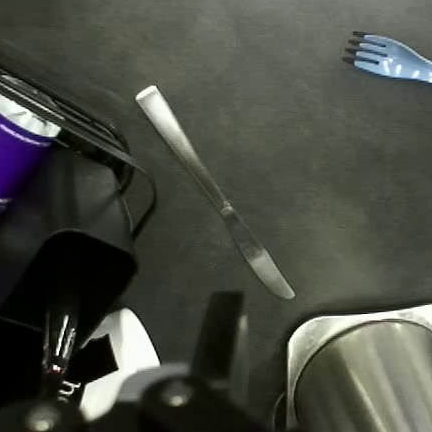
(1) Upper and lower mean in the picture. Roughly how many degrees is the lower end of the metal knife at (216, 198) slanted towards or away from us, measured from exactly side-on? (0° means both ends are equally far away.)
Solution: away from us by 25 degrees
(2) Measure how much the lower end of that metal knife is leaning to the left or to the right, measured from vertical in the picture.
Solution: to the right by 34 degrees
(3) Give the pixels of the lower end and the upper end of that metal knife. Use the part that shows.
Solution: (287, 301) and (143, 90)
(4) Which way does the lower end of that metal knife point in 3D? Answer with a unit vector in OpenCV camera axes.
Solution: (0.51, 0.75, 0.43)
